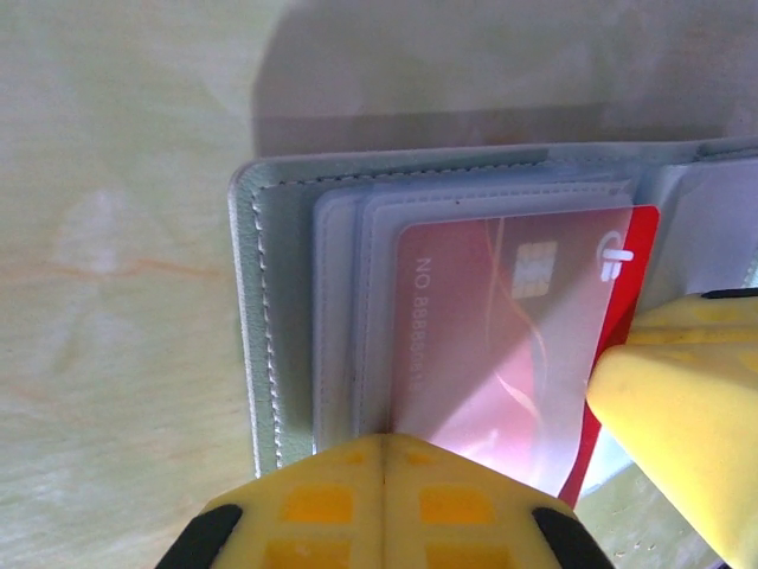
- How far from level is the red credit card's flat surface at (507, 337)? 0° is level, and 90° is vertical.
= 9°
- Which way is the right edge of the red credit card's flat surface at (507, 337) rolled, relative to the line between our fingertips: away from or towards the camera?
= away
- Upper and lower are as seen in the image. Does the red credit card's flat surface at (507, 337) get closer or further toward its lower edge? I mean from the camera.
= further
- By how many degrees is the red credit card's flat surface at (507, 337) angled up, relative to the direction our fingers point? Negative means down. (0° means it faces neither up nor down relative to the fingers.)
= 5
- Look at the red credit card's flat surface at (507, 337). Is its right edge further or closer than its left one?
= further
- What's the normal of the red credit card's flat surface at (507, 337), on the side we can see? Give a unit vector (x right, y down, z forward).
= [0.35, 0.38, -0.86]
